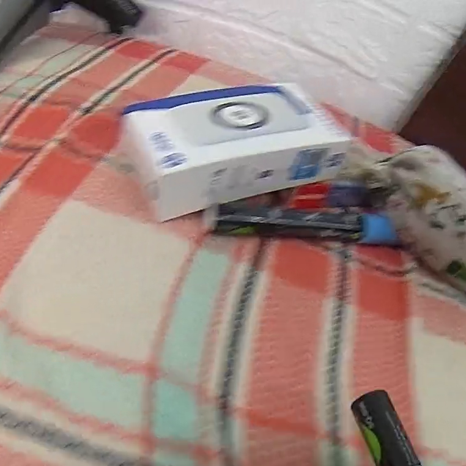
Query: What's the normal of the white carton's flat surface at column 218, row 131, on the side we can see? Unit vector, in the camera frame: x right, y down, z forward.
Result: (0.13, -0.69, -0.71)
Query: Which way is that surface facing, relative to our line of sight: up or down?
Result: up
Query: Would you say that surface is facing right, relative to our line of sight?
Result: yes
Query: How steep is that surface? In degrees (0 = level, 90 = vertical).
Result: 9°
